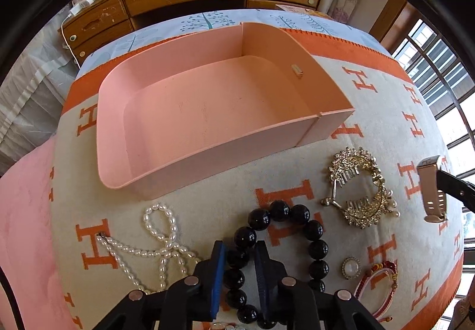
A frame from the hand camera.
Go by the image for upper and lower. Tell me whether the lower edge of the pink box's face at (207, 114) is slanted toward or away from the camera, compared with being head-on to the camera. Toward.
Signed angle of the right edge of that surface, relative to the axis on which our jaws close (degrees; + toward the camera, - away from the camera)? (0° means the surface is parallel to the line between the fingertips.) -1
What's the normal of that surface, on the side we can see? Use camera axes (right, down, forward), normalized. x=0.03, y=-0.34, z=-0.94
